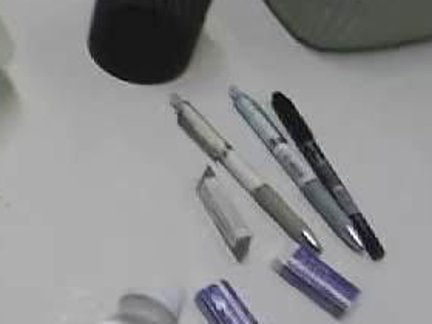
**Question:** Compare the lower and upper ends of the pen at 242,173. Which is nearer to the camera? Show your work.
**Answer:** Ends: upper 169,99; lower 319,251
Axis, lower to upper (right, down, forward): x=-0.64, y=-0.67, z=0.38
Result: the lower end

